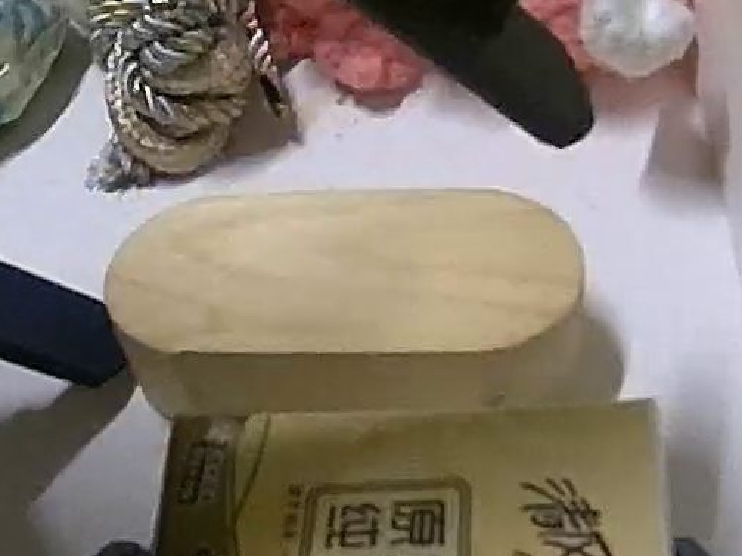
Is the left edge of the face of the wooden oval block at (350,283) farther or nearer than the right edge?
Farther

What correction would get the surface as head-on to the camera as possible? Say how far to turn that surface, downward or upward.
Turn it 40 deg downward

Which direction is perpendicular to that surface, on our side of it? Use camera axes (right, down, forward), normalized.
[-0.12, -0.65, -0.75]

